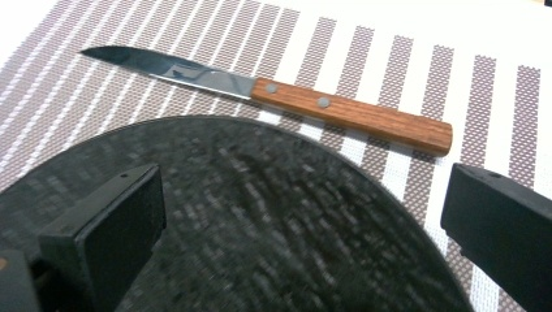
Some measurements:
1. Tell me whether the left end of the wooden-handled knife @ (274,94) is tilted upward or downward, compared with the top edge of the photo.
upward
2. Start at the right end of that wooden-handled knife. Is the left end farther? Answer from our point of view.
yes
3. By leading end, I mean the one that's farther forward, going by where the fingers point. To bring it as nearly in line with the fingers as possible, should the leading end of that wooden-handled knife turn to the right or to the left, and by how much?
turn it 72 degrees to the right
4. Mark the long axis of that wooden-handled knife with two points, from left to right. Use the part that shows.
(81,46) and (453,140)
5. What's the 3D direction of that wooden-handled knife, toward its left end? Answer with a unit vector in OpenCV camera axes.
(-0.93, -0.29, 0.23)
